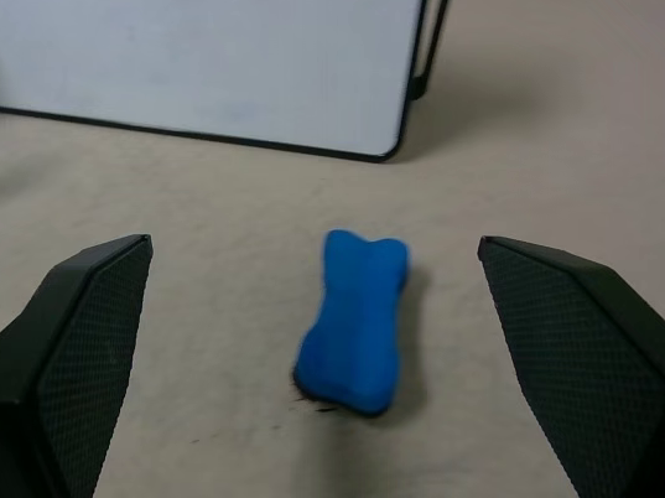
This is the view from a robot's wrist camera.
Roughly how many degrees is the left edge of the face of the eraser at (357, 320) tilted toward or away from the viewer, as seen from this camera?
Toward by 6 deg
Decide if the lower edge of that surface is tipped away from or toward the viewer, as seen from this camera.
Toward
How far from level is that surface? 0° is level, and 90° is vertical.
2 deg
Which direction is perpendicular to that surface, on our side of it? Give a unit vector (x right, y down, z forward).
x=0.04, y=-0.69, z=-0.72
